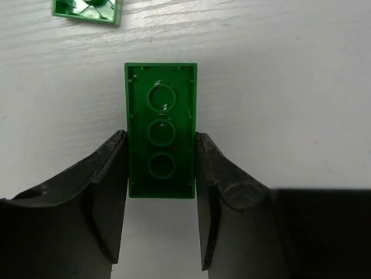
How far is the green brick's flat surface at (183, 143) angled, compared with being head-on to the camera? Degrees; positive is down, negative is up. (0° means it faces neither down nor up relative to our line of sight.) 18
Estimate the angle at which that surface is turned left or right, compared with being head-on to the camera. 1 degree right
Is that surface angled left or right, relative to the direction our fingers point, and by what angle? 1 degree left
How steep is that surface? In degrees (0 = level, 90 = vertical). 5 degrees
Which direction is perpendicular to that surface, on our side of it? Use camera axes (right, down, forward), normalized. x=0.02, y=0.29, z=-0.96
